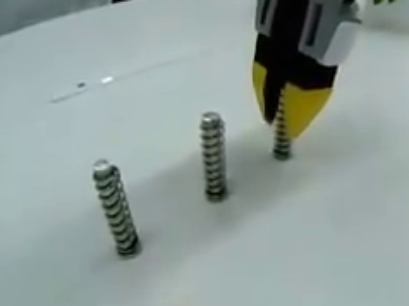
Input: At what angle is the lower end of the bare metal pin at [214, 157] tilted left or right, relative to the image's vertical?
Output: 4 degrees right
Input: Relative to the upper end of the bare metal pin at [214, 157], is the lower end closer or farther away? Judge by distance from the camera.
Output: farther away
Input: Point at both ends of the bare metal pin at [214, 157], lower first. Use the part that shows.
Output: [218, 201] and [212, 112]
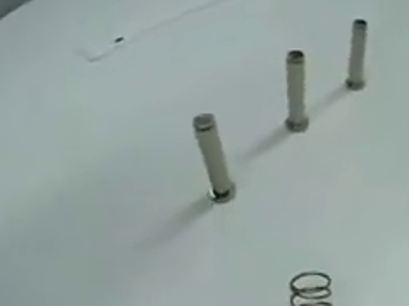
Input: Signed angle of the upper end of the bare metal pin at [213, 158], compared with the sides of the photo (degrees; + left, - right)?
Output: 15
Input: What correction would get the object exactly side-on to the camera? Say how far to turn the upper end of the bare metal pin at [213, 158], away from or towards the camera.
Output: turn it 44 degrees away from the camera
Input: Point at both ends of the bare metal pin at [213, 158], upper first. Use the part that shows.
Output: [202, 114] and [226, 201]
